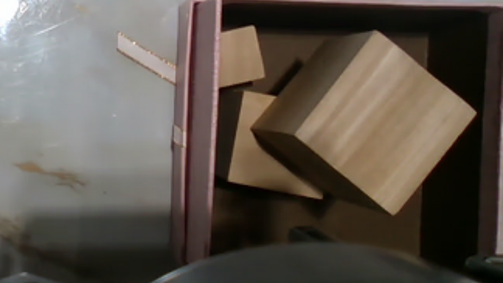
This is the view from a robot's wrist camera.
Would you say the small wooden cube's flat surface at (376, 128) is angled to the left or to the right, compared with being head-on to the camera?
right
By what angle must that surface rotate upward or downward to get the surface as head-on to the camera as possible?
turn it up by 1 deg
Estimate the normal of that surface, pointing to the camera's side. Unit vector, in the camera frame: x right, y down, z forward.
x=0.28, y=0.04, z=-0.96
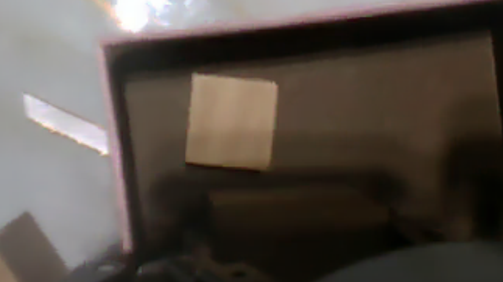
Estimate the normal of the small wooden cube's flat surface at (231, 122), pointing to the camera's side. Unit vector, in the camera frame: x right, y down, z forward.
x=0.11, y=0.17, z=-0.98
